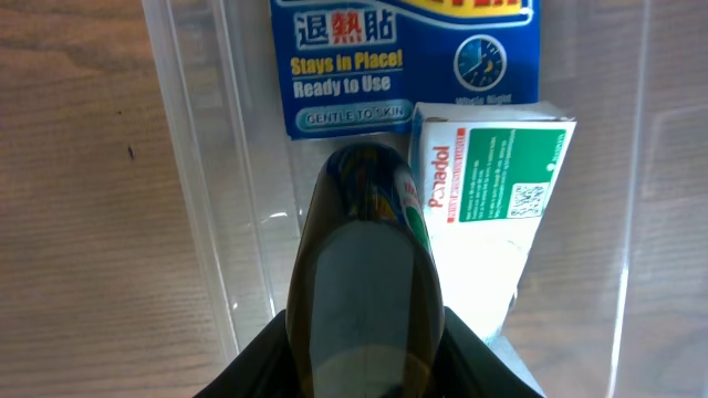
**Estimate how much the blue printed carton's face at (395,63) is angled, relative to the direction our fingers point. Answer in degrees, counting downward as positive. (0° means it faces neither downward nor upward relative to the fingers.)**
-12

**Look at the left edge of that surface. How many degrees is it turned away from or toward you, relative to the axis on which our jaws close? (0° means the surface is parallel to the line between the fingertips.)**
toward me by 4°

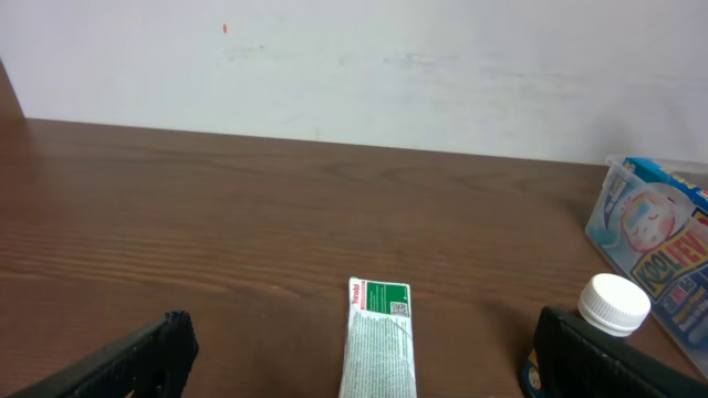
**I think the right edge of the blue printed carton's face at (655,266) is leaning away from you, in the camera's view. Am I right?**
no

